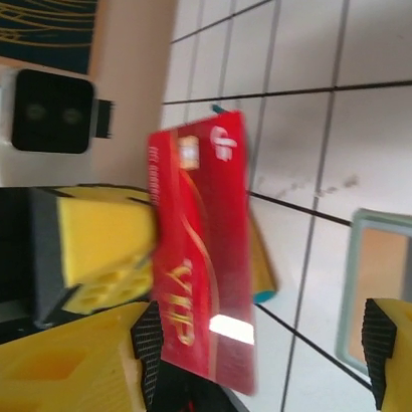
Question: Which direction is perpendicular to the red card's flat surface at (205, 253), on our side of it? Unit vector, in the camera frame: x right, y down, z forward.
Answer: x=-0.77, y=0.04, z=-0.63

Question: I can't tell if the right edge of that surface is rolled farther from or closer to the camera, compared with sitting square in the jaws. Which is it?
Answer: Closer to the camera.

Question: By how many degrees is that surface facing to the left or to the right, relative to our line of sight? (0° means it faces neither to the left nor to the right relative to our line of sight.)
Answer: To the left by 51°.

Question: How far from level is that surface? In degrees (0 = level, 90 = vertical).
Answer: 14°.

